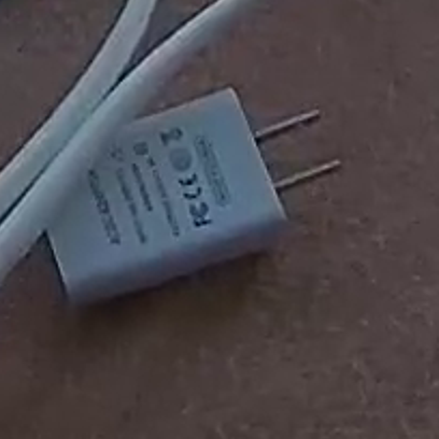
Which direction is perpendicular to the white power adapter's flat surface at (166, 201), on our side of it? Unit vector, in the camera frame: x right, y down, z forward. (0.04, -0.21, -0.98)
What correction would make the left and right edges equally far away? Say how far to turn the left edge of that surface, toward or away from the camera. Turn it away from the camera by 1 degree
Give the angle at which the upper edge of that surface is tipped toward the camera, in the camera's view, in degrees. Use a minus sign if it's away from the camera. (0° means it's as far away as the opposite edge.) -13
